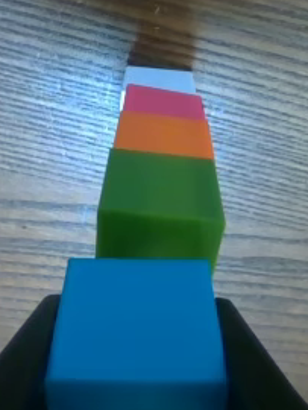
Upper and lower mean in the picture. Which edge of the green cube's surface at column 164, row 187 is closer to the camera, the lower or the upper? Lower.
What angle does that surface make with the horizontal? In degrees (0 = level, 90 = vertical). 88°.
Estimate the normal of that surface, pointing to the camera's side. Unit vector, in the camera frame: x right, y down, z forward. x=0.11, y=-0.82, z=-0.57
